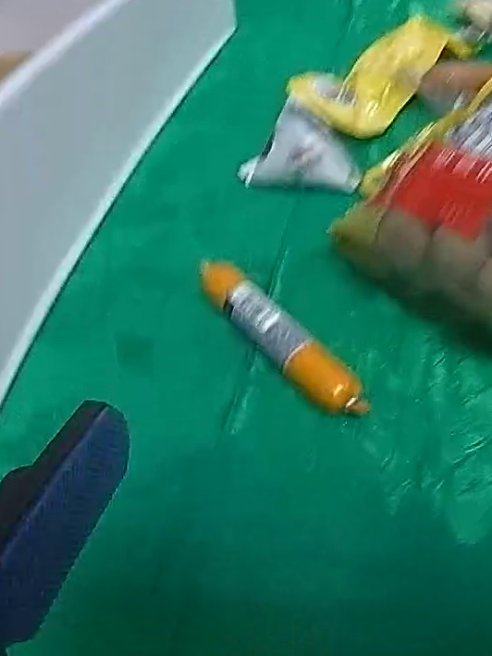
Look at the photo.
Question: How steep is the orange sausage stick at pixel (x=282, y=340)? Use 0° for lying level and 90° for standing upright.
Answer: 2 deg

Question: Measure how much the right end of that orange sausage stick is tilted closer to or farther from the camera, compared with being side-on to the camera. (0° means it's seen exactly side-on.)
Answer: Closer by 33 deg

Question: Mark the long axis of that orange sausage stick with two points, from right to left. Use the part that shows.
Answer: (x=363, y=416) and (x=204, y=262)

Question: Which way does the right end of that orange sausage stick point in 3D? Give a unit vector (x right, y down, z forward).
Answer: (0.57, 0.58, -0.58)

